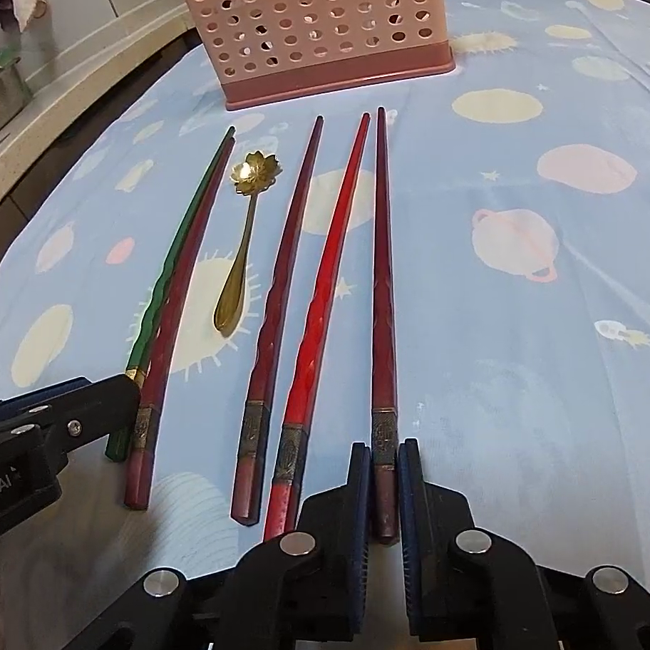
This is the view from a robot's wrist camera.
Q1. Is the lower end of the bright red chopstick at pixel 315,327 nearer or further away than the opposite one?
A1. nearer

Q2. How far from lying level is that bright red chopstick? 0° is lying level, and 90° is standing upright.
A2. 1 degree

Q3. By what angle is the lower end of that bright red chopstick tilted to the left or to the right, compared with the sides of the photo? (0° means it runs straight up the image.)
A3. 12 degrees left

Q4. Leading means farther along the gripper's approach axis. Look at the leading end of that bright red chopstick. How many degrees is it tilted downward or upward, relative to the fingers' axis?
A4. 42 degrees up

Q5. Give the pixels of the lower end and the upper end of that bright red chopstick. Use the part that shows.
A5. 277,543 and 367,113

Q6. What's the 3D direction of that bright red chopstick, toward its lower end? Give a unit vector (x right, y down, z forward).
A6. x=-0.16, y=0.80, z=-0.58

